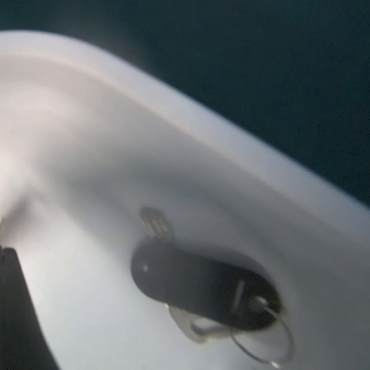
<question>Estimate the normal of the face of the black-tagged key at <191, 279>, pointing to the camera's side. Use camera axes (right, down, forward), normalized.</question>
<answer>(0.23, 0.16, -0.96)</answer>
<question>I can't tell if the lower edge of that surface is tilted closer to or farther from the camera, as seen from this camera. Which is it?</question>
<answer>Farther from the camera</answer>
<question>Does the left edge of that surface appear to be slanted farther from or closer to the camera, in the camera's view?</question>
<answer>Closer to the camera</answer>
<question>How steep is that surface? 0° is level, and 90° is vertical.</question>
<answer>7°</answer>
